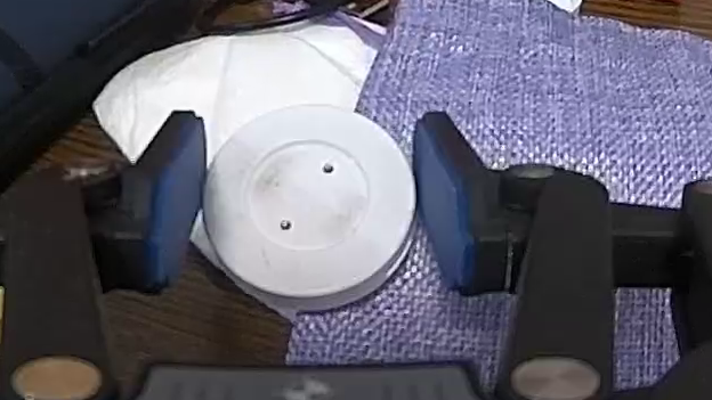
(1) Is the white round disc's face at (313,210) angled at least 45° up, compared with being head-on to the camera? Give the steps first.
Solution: Normal (right, down, forward): (-0.03, -0.40, -0.92)
Result: No
